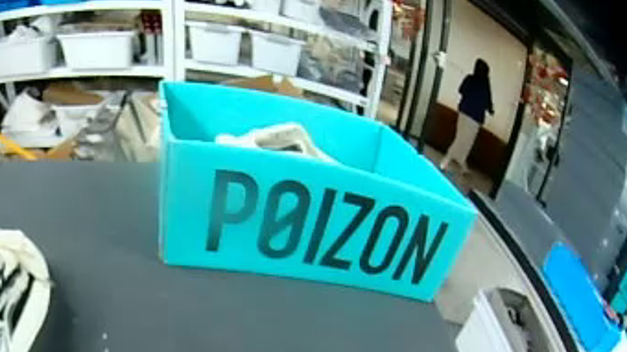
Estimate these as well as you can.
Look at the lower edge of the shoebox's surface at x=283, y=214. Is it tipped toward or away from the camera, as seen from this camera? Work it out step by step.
Normal (right, down, forward): x=0.28, y=0.42, z=-0.86
Result: Away.

